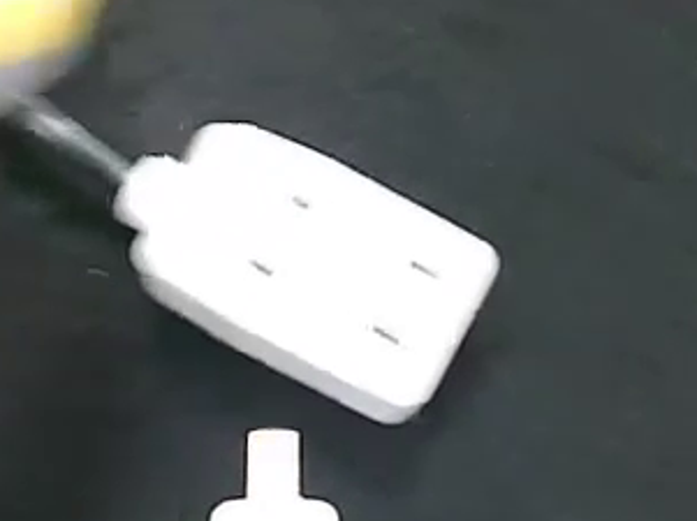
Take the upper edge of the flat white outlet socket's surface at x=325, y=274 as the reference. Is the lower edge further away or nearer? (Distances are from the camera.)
nearer

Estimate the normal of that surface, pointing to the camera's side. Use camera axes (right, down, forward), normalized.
[0.02, -0.30, -0.95]

